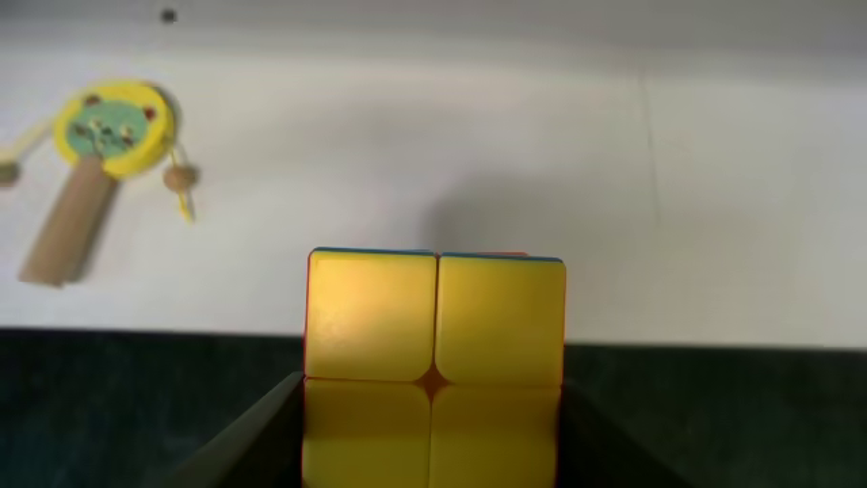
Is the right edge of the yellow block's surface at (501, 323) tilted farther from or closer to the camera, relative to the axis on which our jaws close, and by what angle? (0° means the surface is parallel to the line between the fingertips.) 3° farther
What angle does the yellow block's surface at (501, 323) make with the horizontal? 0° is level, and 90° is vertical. 9°
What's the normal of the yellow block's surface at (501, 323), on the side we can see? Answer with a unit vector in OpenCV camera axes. (0.05, -0.12, -0.99)
